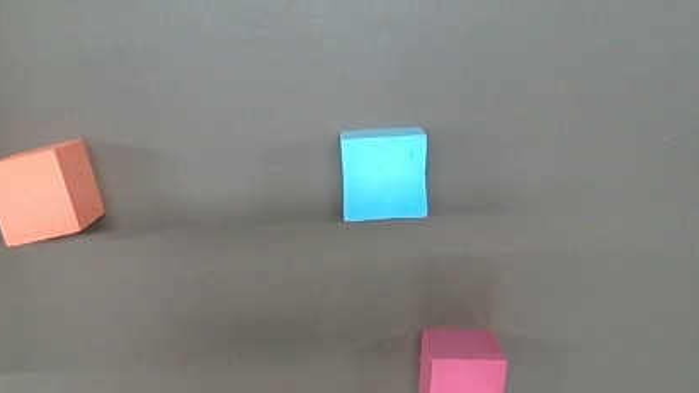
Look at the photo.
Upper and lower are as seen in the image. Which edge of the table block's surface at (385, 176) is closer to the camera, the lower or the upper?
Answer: upper
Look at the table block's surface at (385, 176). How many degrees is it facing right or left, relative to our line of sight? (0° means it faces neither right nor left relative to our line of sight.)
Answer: right by 4 degrees
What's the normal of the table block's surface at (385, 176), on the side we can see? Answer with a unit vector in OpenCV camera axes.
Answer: x=0.02, y=0.18, z=-0.98
